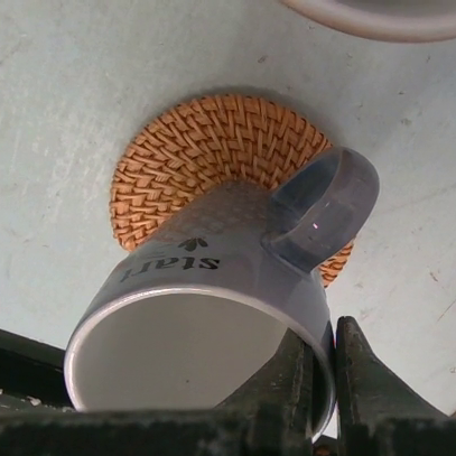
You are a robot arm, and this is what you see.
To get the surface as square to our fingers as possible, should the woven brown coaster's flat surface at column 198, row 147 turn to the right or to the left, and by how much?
Turn it 6 deg to the left
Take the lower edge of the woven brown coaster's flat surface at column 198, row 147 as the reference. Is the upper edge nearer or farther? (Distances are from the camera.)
Nearer
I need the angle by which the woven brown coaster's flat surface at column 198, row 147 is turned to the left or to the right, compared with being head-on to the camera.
9 deg to the left
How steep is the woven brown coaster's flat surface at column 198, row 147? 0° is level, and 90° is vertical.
3 deg
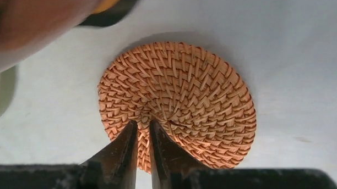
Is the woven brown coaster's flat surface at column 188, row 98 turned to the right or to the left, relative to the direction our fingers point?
To the left
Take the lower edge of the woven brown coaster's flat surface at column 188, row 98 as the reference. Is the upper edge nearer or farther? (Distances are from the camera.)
Nearer
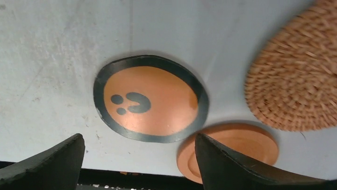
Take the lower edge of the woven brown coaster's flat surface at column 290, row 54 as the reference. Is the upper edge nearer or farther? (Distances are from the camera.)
Nearer
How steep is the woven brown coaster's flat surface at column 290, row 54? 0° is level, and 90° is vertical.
1 deg
